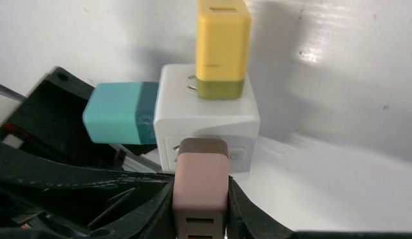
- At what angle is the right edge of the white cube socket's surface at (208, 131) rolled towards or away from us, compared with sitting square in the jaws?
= towards by 1°
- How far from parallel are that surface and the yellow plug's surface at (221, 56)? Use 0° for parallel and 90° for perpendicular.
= 3°
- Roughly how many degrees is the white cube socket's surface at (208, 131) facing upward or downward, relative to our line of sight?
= down by 37°
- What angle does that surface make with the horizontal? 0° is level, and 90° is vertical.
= 34°
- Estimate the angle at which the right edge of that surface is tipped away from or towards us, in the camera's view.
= towards by 3°
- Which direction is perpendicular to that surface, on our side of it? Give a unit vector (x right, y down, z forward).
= (-0.05, 0.56, -0.83)
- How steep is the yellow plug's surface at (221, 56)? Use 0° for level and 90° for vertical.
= 35°
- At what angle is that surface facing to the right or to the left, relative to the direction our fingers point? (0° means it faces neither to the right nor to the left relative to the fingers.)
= left by 1°
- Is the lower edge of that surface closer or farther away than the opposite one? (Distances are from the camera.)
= farther away
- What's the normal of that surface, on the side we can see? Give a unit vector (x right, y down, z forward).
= (-0.04, 0.60, -0.80)
